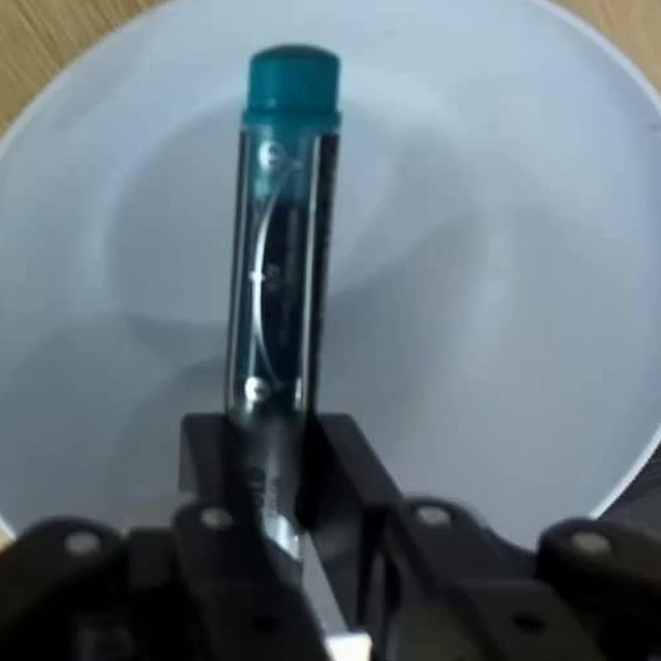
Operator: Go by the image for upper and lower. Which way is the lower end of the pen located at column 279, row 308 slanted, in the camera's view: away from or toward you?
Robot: Away
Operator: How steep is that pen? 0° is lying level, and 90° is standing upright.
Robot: 17 degrees
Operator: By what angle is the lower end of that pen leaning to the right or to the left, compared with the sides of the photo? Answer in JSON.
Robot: {"direction": "left", "degrees": 3}
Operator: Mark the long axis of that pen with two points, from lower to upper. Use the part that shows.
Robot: column 266, row 558 and column 292, row 46
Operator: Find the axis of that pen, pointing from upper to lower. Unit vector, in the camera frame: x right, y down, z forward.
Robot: [-0.05, 0.99, 0.16]
